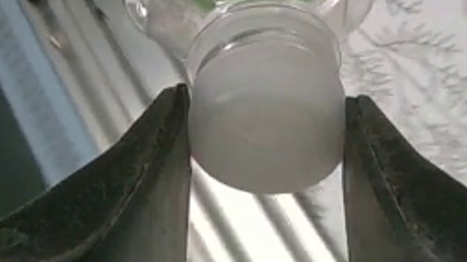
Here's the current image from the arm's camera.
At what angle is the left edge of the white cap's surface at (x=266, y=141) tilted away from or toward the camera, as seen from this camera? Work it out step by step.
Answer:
Normal (right, down, forward): x=-0.04, y=0.61, z=-0.79
Result: 0 degrees
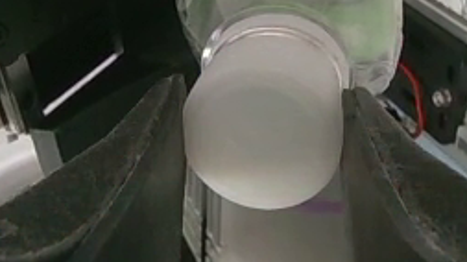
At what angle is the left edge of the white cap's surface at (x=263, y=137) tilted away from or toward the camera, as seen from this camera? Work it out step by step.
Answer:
Normal (right, down, forward): x=-0.09, y=0.50, z=-0.86
Result: 4 degrees away
